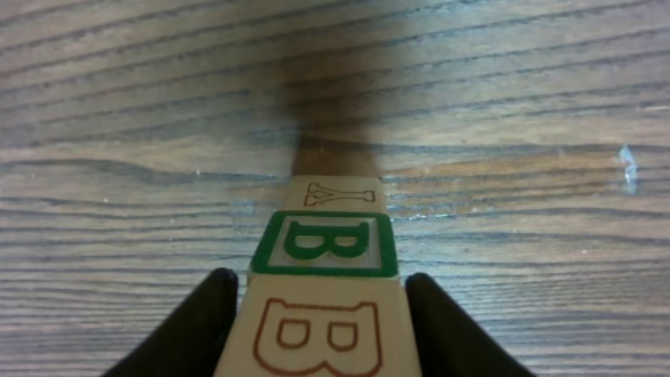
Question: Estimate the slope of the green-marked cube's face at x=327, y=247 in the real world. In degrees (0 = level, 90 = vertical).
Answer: 86 deg.

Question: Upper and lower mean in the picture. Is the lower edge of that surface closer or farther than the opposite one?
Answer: Closer.

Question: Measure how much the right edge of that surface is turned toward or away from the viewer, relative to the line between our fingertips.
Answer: 0 deg.

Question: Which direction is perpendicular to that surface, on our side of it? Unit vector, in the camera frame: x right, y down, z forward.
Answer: [0.01, -0.90, -0.44]

